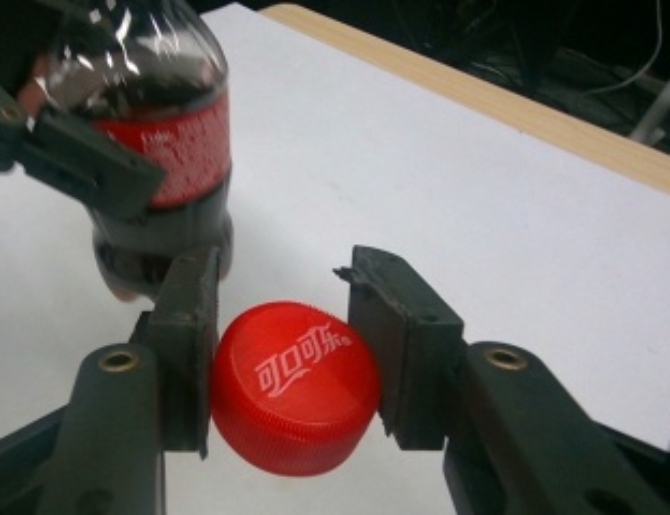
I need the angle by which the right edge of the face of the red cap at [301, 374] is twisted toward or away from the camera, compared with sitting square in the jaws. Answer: Away by 6 deg
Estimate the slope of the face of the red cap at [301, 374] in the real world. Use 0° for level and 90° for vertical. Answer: 8 deg
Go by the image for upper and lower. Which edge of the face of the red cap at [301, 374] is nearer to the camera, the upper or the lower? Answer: Lower
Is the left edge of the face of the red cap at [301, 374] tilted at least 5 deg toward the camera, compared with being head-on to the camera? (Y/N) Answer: Y
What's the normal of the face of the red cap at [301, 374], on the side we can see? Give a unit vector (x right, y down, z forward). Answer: x=0.25, y=-0.69, z=-0.68
